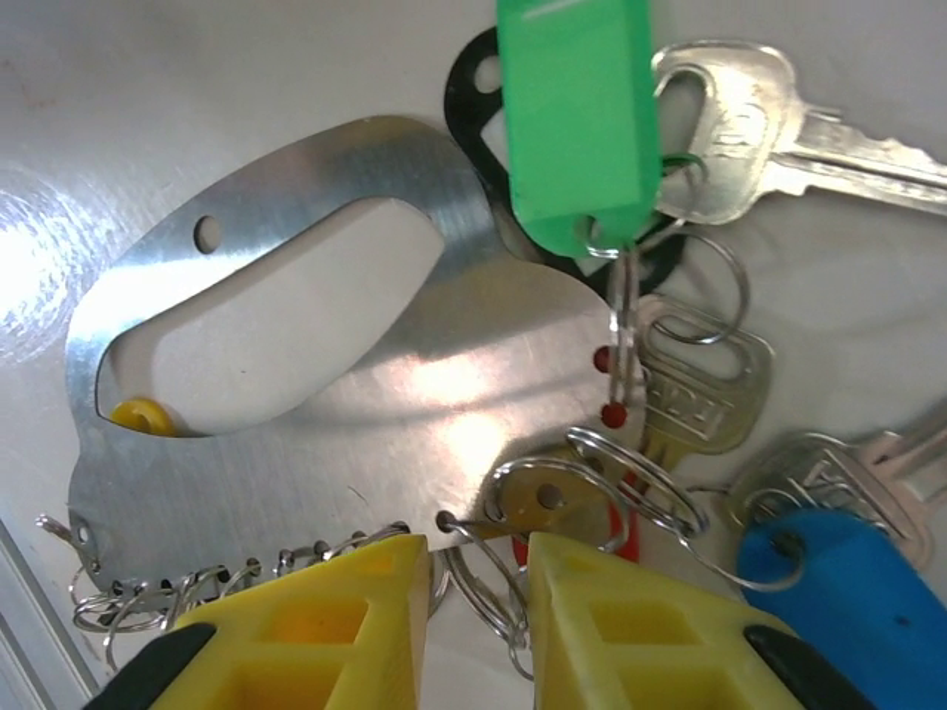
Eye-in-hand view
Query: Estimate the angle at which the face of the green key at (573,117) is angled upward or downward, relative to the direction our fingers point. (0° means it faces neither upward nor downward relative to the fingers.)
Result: Upward by 20°.
